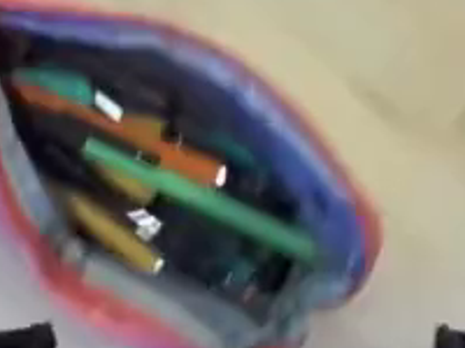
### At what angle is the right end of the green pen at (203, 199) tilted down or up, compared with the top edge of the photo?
Down by 25°

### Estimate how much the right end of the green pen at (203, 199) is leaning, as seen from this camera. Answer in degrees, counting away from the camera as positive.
8

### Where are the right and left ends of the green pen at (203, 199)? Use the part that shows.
(318, 253) and (85, 144)

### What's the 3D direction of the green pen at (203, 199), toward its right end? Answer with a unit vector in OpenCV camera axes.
x=0.89, y=0.43, z=0.15

